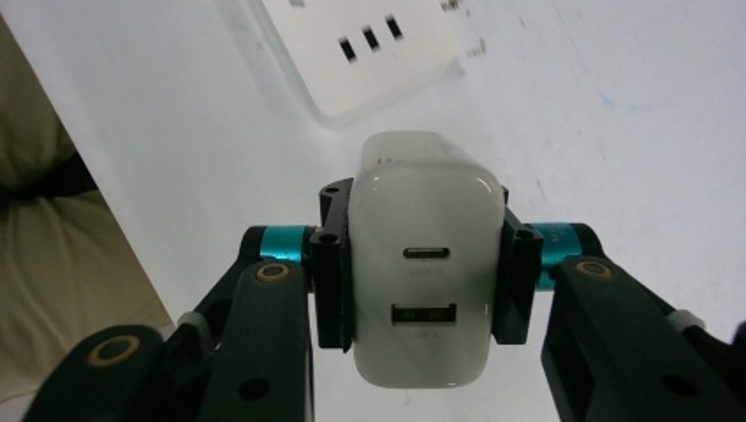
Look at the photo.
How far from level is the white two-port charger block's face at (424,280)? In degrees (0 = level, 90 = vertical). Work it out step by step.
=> Normal (right, down, forward): (-0.02, 0.26, -0.97)
Up: (0.09, 0.00, -1.00)
Result: 16 degrees
